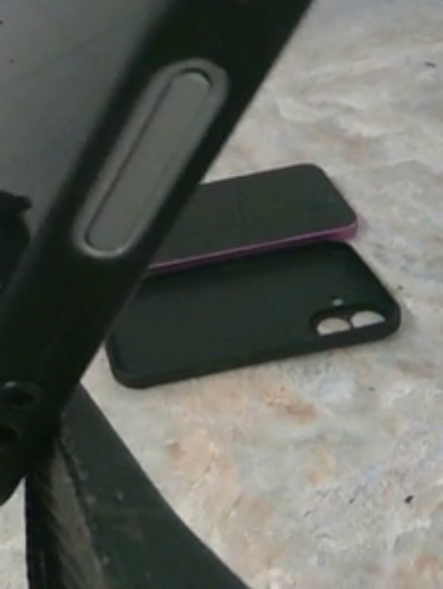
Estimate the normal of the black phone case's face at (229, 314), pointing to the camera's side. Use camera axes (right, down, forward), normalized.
x=-0.03, y=-0.70, z=-0.71

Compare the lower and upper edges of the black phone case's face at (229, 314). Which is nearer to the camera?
lower

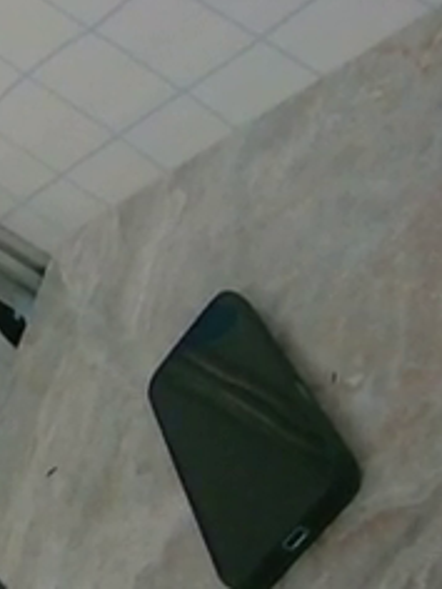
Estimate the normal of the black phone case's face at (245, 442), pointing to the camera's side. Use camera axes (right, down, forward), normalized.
x=-0.75, y=-0.48, z=-0.45

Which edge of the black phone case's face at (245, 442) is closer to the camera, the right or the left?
right

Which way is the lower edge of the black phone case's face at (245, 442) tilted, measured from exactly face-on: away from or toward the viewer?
toward

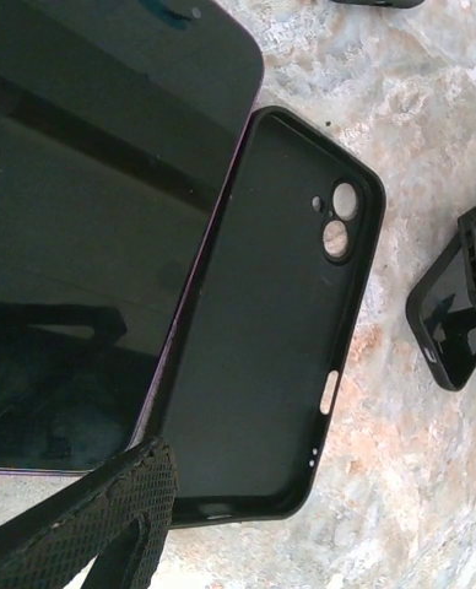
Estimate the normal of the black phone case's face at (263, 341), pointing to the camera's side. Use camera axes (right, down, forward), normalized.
x=0.58, y=0.07, z=-0.81

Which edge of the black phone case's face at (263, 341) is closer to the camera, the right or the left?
left

